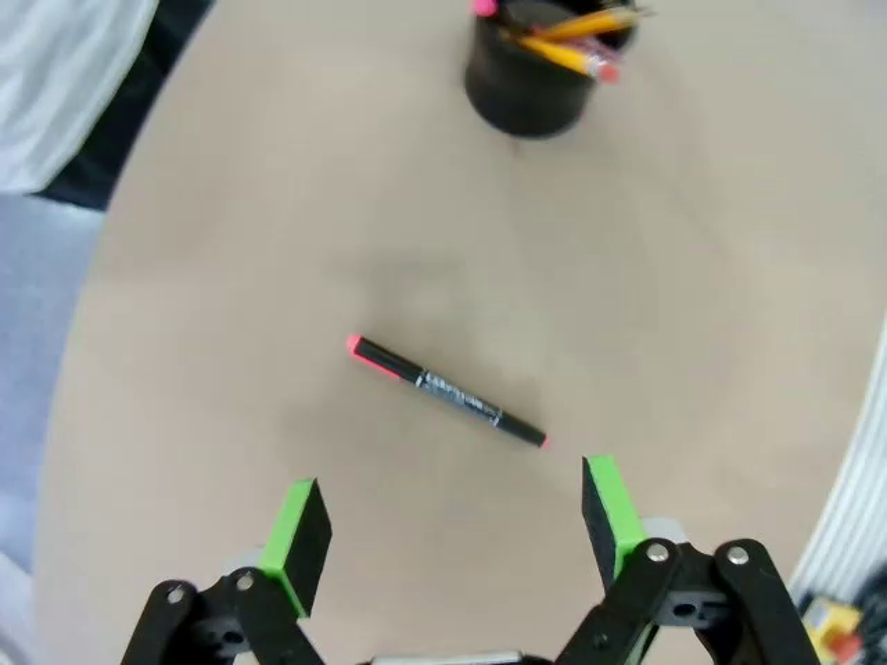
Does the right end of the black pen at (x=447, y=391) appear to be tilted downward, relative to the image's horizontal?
Yes.

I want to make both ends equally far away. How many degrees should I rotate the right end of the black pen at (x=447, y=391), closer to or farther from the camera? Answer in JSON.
{"turn": "closer", "degrees": 4}

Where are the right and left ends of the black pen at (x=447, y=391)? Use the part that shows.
(x=547, y=441) and (x=347, y=340)

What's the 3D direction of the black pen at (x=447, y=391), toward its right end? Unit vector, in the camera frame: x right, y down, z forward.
[0.89, 0.46, 0.01]

